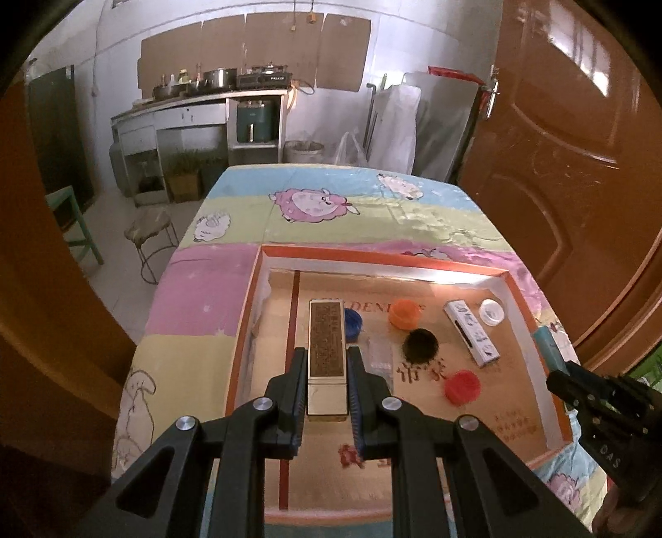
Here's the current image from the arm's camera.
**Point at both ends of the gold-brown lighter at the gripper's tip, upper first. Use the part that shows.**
(328,298) and (329,421)

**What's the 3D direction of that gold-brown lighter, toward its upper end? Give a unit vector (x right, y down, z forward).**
(-0.01, -0.66, 0.75)

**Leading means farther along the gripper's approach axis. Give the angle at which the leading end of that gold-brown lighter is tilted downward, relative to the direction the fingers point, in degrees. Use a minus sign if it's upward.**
-31

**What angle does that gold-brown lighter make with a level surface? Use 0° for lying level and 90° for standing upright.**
2°

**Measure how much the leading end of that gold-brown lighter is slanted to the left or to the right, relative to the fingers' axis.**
0°

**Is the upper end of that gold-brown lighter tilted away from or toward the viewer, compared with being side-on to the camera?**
away from the viewer

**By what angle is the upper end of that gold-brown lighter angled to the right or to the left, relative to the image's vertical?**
0°

